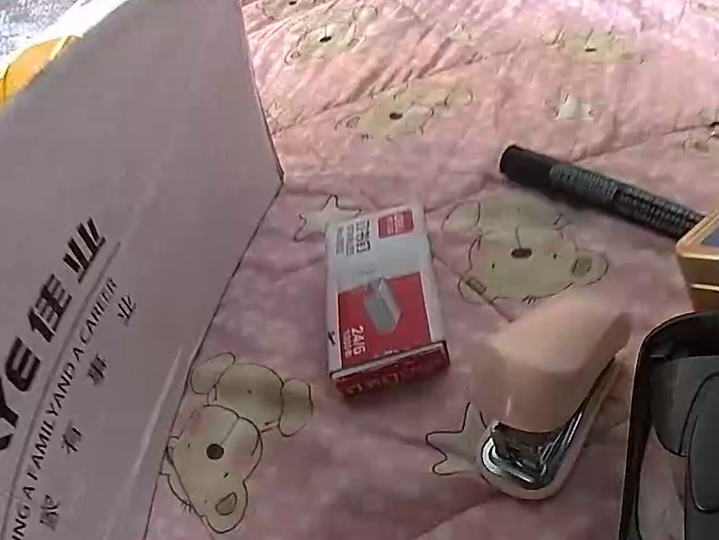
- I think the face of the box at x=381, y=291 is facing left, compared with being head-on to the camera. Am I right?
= Yes
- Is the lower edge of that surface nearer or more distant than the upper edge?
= Nearer
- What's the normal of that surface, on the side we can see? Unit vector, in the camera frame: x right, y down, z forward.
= (-0.26, -0.68, -0.69)
